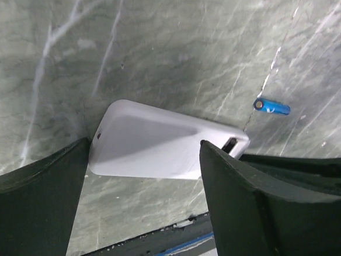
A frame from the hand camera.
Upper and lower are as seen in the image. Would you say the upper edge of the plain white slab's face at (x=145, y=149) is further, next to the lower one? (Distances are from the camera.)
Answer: no
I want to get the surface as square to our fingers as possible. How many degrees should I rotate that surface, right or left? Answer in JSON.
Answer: {"turn": "left", "degrees": 21}
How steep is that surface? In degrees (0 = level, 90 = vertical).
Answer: 3 deg
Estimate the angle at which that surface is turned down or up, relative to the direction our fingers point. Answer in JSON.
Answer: {"direction": "up", "degrees": 14}
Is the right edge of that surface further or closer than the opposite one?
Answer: further
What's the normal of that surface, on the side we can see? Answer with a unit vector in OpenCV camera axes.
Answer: x=0.40, y=0.60, z=-0.69
